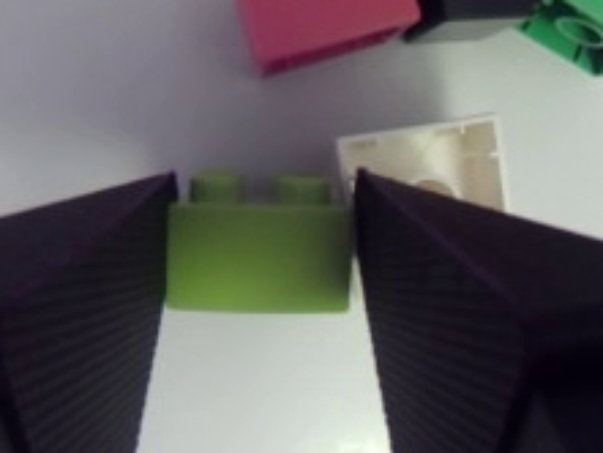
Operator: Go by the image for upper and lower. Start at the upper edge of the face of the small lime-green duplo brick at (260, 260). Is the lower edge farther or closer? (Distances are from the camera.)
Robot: farther
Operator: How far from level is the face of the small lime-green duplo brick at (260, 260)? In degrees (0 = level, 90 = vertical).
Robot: 4 degrees
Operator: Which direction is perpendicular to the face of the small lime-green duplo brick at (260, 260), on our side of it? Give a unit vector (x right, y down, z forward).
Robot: (0.04, 0.22, -0.98)
